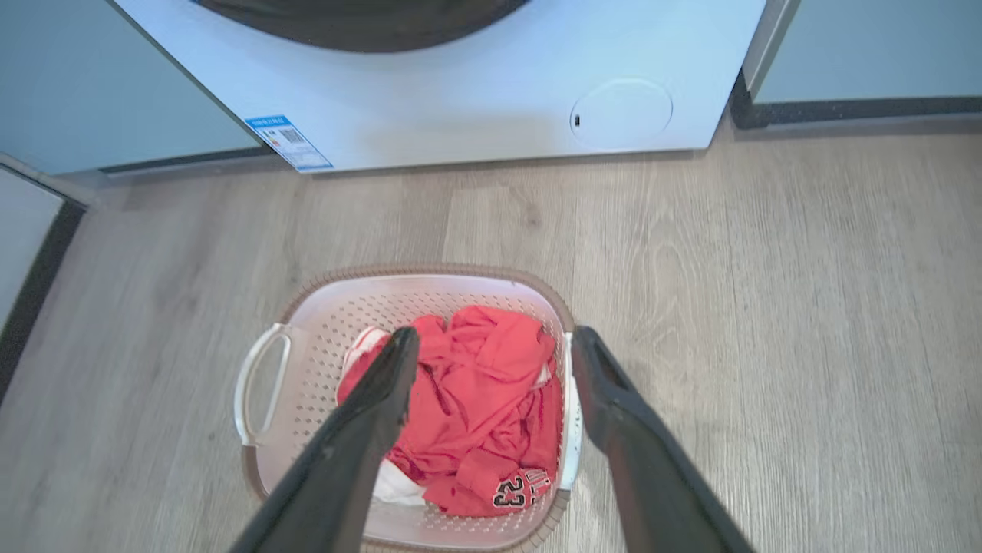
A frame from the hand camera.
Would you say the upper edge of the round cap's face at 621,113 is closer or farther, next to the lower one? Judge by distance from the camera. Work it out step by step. Normal (right, down, forward): x=-0.08, y=0.95, z=-0.31
Result: Closer
